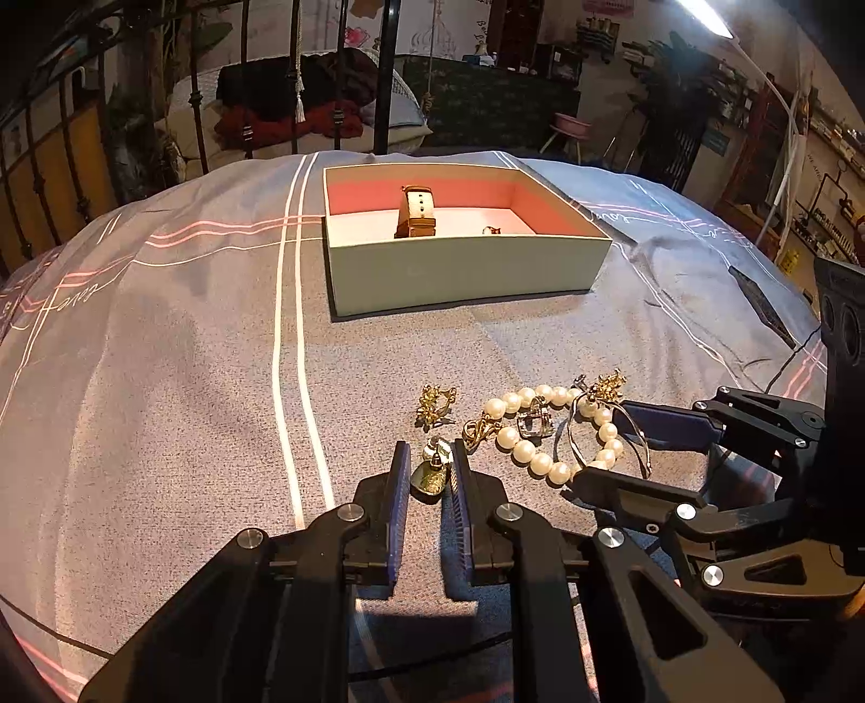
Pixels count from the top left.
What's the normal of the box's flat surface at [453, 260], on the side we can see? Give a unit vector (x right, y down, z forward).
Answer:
(0.30, 0.71, -0.63)
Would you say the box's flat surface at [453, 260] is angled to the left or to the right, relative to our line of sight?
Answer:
to the right
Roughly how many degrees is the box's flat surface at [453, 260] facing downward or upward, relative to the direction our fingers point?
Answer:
35° downward
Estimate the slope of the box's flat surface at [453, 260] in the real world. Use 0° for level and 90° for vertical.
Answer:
90°
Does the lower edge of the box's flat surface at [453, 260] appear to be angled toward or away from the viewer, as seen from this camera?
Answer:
away from the viewer
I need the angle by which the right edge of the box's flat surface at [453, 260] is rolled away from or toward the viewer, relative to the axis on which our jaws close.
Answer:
17° away from the viewer
